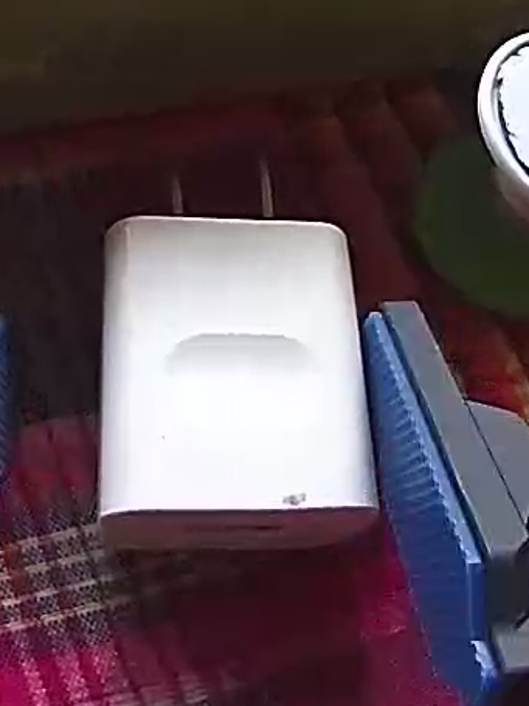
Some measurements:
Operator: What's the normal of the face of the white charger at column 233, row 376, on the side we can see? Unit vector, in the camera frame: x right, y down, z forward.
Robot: [0.16, -0.38, -0.91]
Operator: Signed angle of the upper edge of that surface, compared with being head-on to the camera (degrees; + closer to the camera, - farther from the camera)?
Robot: -21
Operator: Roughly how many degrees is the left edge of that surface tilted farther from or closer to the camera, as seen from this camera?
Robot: closer to the camera by 8°
